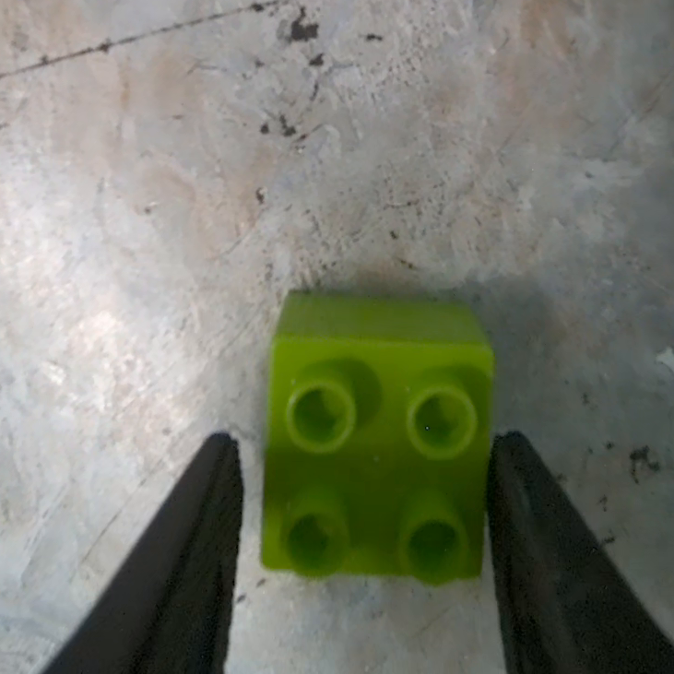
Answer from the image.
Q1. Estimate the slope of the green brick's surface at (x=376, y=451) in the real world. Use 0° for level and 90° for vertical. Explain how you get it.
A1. Normal (right, down, forward): (0.00, 0.42, -0.91)
Up: (0.00, 0.36, -0.93)
Result: 4 degrees

